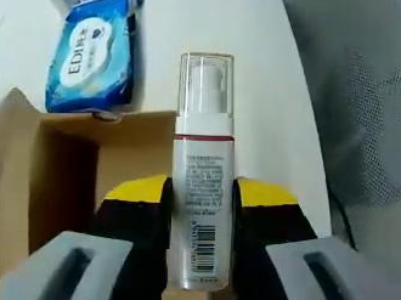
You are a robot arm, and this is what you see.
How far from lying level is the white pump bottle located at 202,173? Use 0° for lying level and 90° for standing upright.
9°.
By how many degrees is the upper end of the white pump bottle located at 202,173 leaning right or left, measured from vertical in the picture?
2° right.
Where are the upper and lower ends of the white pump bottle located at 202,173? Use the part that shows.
205,53 and 198,290
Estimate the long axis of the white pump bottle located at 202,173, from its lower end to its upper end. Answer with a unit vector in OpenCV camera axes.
x=0.03, y=-1.00, z=0.08
